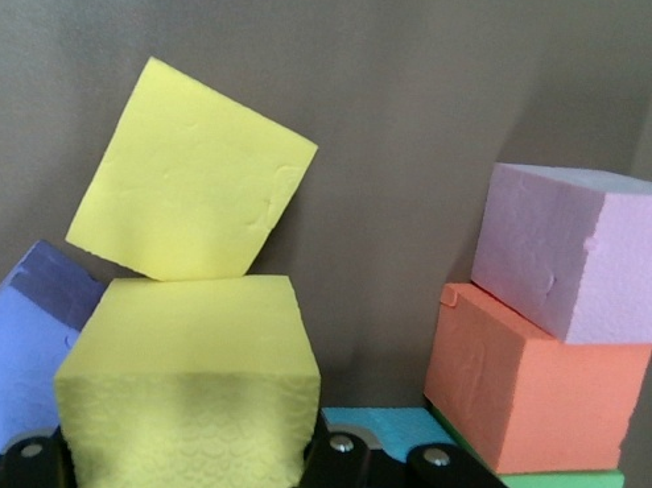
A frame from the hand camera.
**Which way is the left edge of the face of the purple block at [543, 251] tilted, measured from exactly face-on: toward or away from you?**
Away

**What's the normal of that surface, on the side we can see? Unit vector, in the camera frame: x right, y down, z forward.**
[-0.94, -0.05, -0.34]

